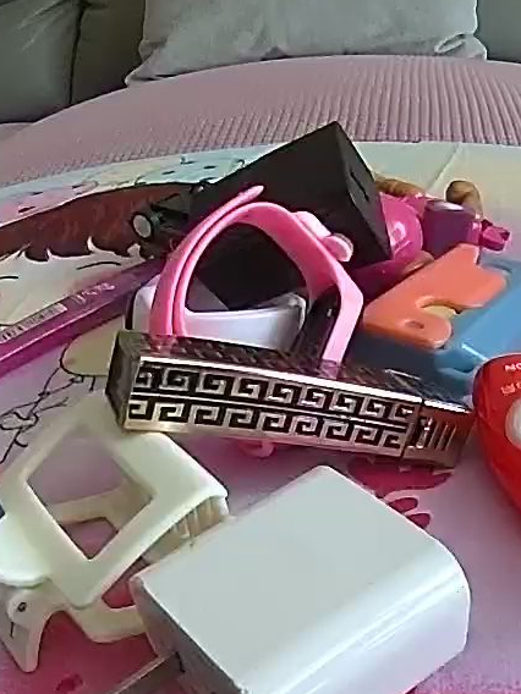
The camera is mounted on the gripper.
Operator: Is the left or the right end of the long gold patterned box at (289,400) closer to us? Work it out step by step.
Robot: Ends: left (107,378); right (469,435)
Axis, right to left (right, down, forward): (-0.92, -0.18, -0.36)
Result: left
